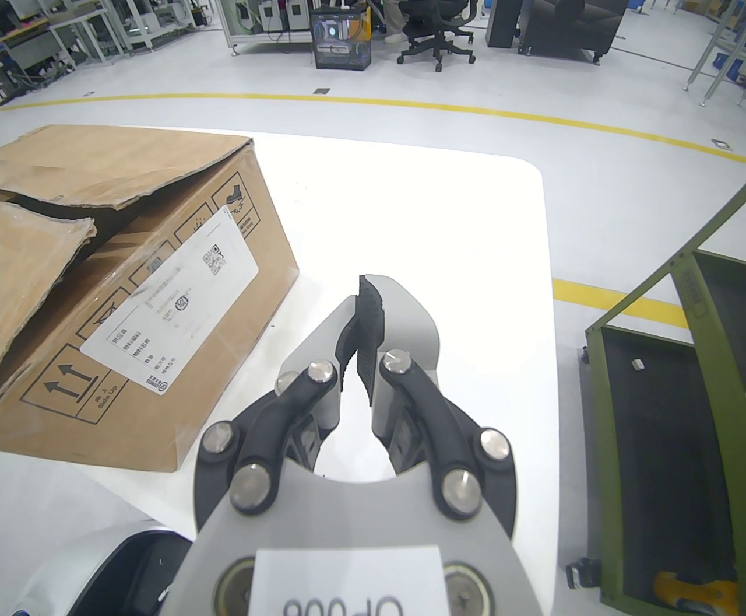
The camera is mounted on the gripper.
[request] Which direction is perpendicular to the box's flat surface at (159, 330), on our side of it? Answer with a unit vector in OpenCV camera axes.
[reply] [0.93, 0.29, -0.24]
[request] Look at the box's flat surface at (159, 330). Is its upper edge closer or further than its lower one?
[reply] closer
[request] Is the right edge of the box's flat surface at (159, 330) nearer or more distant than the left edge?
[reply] more distant
